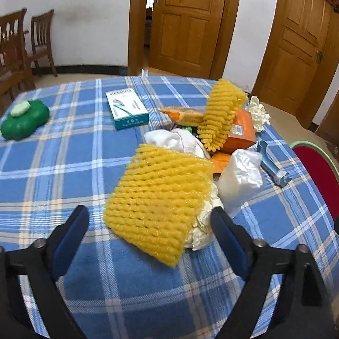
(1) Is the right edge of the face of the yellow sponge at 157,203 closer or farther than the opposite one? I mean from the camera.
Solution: closer
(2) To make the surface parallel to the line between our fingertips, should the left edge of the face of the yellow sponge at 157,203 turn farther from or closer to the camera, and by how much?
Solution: turn it 32 degrees closer to the camera
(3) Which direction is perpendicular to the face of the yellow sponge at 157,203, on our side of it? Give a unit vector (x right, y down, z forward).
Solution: x=-0.43, y=-0.36, z=-0.83
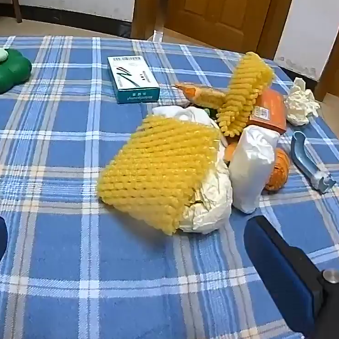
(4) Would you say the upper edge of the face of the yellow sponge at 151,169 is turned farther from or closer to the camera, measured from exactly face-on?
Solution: farther
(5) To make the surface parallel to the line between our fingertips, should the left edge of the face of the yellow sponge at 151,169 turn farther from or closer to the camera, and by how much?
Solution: turn it 33 degrees closer to the camera
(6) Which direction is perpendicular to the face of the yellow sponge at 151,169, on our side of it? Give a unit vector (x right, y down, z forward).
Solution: x=-0.43, y=-0.53, z=-0.73
